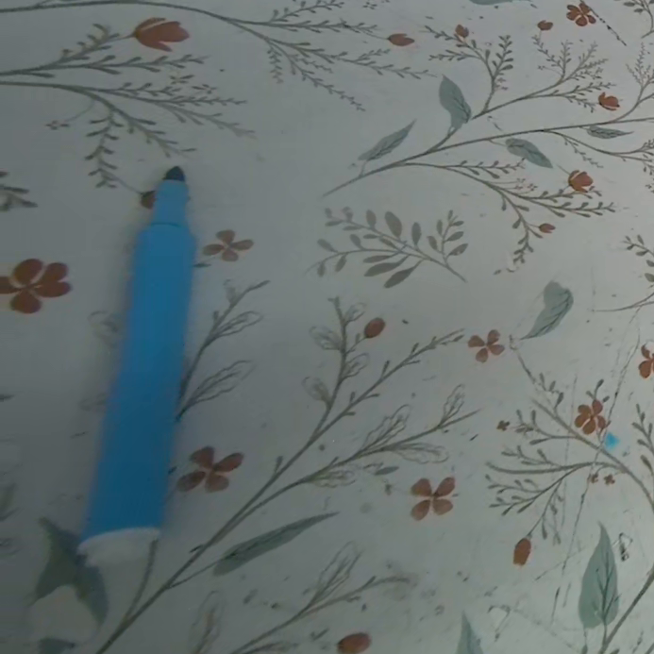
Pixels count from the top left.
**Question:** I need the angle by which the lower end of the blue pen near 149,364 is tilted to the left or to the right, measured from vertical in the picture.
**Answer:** 8 degrees to the left

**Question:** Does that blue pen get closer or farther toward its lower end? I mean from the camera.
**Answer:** closer

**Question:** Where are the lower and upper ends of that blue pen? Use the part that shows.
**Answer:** 119,580 and 176,169

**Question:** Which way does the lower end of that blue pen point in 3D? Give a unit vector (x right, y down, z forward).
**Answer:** x=0.02, y=0.91, z=-0.41

